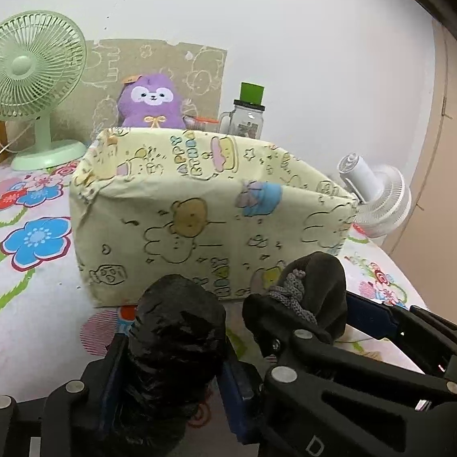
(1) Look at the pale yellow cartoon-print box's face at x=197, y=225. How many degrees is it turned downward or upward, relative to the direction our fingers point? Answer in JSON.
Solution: {"direction": "down", "degrees": 30}
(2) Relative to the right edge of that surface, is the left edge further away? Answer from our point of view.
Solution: No
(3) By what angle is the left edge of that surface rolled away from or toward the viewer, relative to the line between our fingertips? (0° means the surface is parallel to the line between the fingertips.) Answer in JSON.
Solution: {"direction": "toward", "degrees": 9}
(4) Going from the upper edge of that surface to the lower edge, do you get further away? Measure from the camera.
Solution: Yes
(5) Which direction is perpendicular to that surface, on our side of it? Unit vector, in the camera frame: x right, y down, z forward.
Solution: (0.34, 0.56, -0.76)
